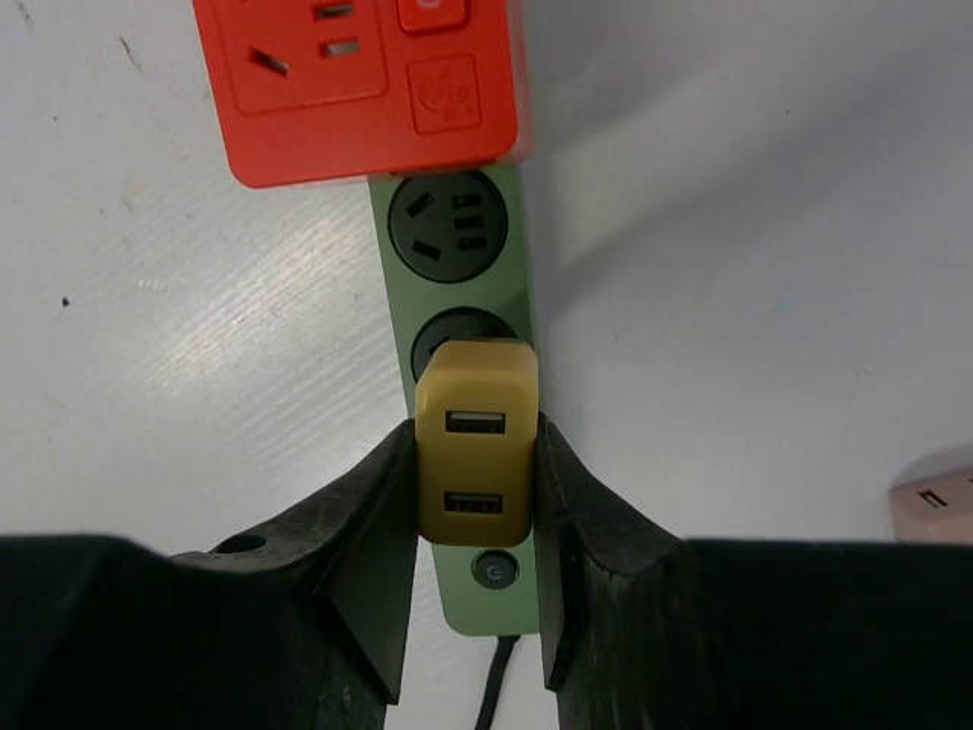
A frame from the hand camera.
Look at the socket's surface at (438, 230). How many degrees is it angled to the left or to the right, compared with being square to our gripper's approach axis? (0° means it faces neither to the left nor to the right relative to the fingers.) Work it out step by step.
Normal (right, down, forward): [-0.07, 0.33, -0.94]
Fingers: [0.02, -0.77, 0.64]
Result: left by 2°
